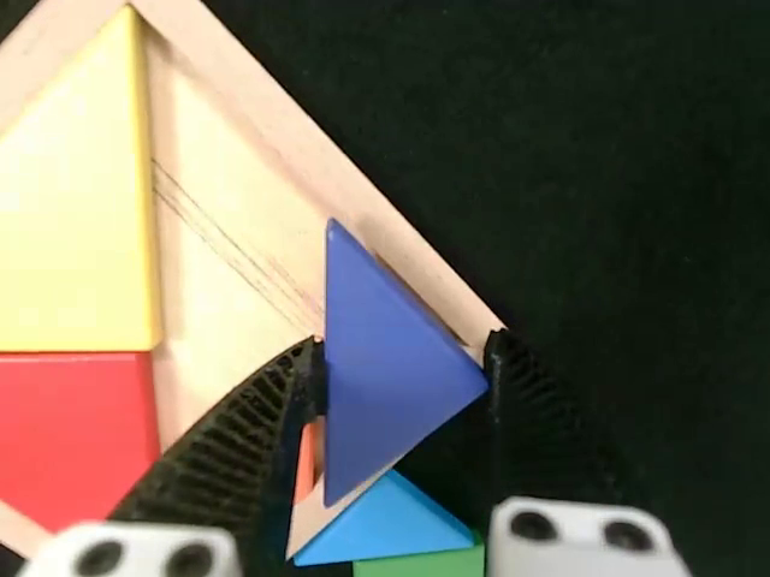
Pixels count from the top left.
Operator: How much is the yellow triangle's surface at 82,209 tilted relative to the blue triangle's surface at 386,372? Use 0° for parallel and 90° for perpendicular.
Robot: 12 degrees
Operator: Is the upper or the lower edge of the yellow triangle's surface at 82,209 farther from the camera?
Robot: the lower edge
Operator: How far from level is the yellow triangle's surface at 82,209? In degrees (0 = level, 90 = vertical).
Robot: 1 degree
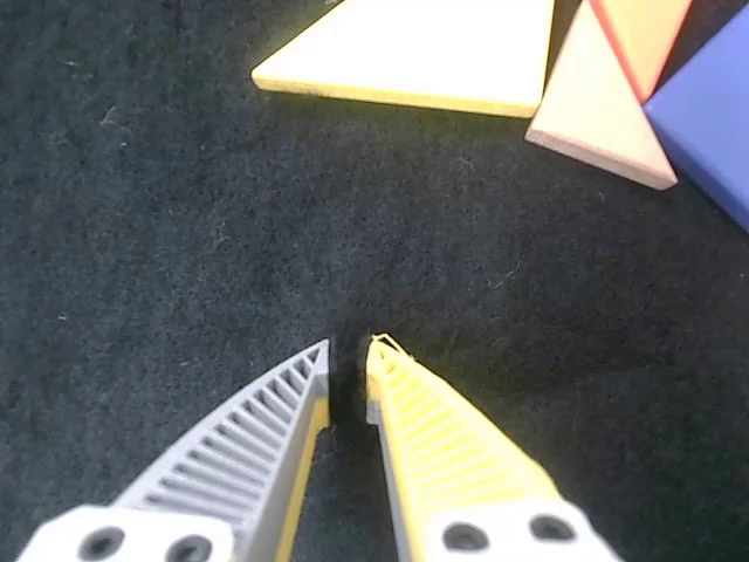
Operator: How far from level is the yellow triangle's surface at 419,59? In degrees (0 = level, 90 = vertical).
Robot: 0 degrees
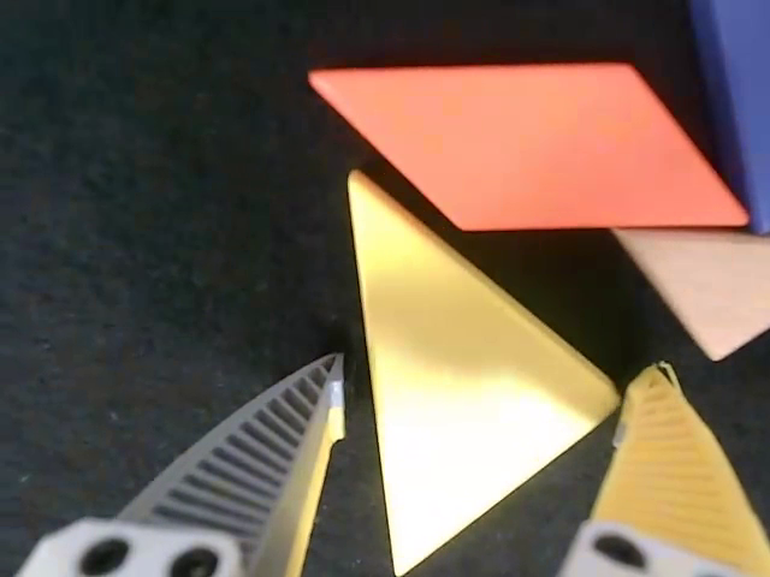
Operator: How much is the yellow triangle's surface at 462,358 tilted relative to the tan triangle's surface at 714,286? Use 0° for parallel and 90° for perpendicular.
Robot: 7 degrees
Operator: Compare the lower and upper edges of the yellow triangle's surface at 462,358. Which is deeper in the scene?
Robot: the lower edge
